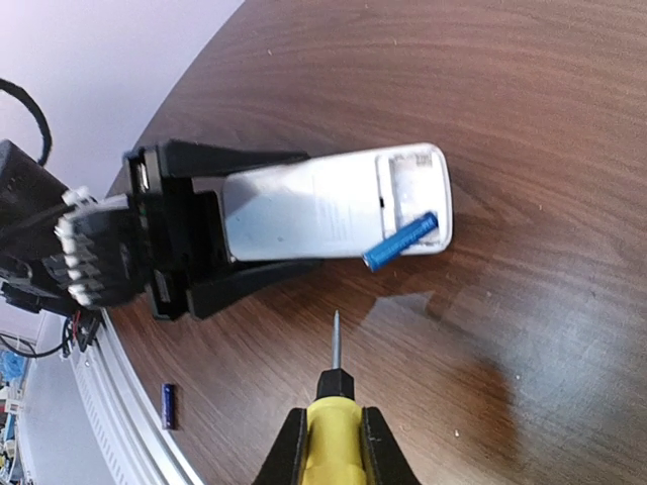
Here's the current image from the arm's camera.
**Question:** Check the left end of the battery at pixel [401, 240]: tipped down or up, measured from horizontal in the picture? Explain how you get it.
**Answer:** Ends: left [367, 265]; right [435, 215]
Result: down

